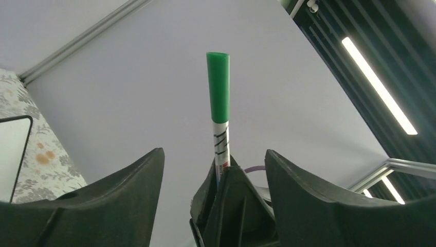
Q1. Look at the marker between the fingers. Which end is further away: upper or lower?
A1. The lower end

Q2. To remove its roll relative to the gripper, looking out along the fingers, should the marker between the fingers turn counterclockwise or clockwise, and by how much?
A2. Turn it clockwise by 2 degrees

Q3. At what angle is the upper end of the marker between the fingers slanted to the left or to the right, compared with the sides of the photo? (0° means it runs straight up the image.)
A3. To the left by 2 degrees

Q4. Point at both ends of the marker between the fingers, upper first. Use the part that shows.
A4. x=217, y=52 and x=223, y=184

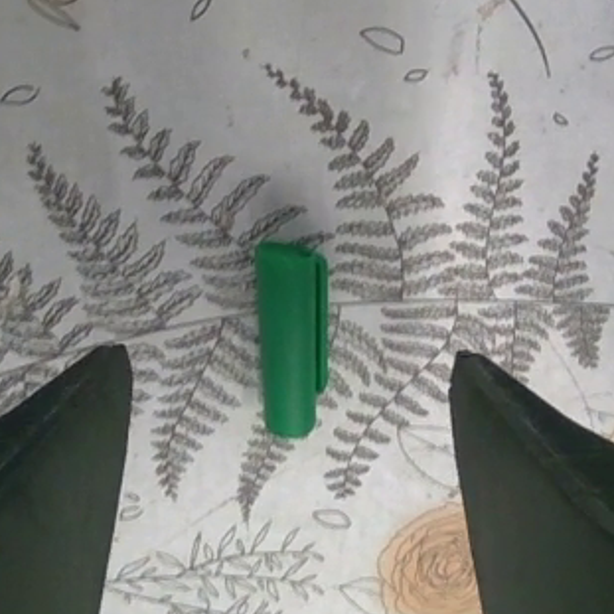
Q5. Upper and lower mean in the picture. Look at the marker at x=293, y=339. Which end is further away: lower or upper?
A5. The lower end

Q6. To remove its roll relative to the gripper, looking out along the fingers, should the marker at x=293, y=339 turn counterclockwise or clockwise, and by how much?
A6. Turn it counterclockwise by 1 degree

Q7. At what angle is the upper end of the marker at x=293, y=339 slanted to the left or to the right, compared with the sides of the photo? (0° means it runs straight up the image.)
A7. To the right by 1 degree

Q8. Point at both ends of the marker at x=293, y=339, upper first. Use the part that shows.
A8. x=295, y=242 and x=292, y=437

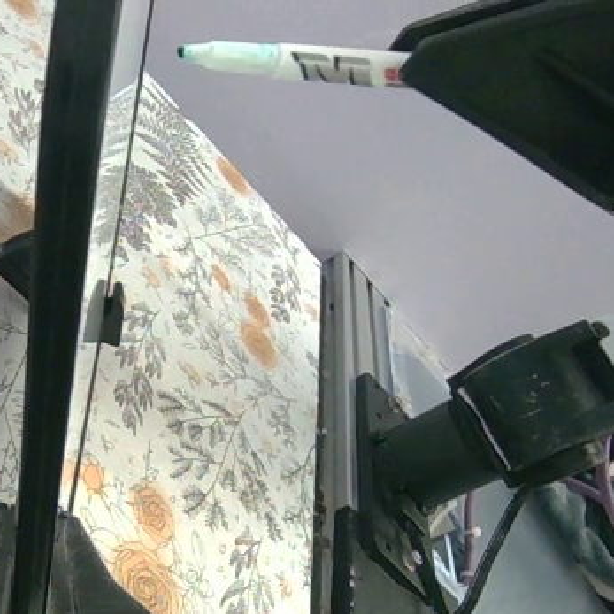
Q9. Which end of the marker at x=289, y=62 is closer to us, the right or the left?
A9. The left end

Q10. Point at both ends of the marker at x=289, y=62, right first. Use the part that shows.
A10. x=407, y=71 and x=177, y=54

